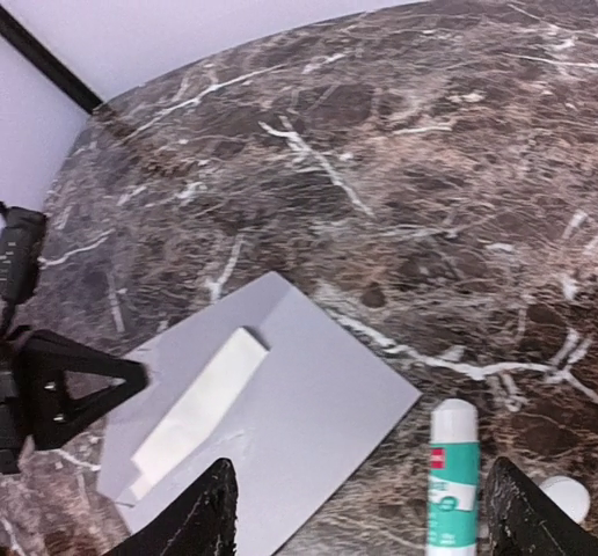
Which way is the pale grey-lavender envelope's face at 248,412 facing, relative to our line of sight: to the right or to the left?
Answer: Left
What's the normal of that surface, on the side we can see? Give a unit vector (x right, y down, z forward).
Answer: [-0.46, -0.38, -0.80]
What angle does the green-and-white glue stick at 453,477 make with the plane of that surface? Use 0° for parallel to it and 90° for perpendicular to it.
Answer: 2°
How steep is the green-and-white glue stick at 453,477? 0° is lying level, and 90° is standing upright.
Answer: 2°
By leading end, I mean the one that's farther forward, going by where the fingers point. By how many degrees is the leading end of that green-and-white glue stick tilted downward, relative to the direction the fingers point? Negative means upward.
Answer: -39
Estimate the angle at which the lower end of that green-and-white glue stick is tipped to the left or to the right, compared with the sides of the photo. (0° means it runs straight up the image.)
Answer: 1° left
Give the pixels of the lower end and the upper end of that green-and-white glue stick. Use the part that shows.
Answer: 451,555 and 453,398
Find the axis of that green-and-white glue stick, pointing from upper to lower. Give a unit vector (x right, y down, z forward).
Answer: [-0.10, 0.90, -0.42]
